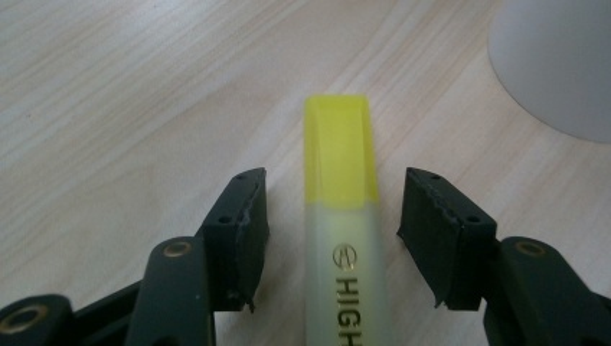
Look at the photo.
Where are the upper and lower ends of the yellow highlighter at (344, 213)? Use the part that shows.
(338, 93) and (350, 345)

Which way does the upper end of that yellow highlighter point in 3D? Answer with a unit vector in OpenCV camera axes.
x=0.00, y=-0.94, z=0.35

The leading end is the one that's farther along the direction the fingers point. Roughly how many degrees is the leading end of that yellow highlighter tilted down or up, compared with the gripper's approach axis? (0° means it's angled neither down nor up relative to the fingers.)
52 degrees up

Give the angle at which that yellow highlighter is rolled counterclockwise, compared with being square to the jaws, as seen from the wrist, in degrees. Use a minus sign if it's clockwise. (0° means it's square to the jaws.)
0

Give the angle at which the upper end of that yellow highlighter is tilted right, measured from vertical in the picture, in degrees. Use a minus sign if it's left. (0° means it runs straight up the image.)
-3

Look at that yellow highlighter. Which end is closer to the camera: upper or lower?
Lower

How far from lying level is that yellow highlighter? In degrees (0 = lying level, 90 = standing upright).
1 degree

